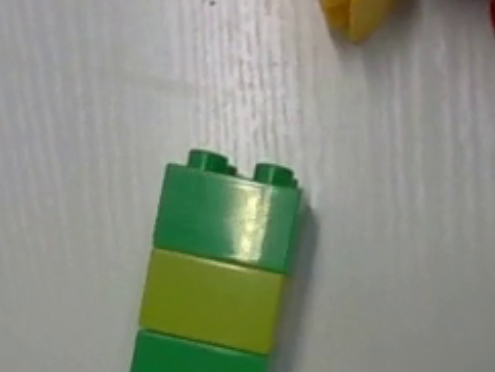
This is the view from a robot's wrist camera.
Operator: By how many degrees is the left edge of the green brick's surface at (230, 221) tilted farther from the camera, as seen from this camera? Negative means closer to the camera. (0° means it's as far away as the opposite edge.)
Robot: 9
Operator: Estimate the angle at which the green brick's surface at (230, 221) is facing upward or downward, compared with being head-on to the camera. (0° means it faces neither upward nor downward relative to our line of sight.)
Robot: 5 deg up
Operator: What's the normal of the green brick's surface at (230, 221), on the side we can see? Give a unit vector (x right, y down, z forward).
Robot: [-0.13, -0.14, -0.98]
